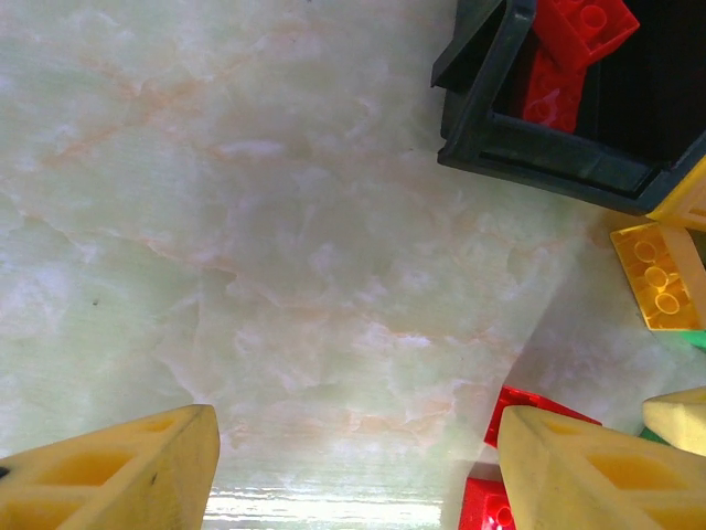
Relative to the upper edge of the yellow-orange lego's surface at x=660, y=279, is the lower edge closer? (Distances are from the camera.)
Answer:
no
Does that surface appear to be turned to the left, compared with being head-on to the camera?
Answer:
yes
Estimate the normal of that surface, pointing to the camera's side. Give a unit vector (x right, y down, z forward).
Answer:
[-0.87, 0.36, -0.33]
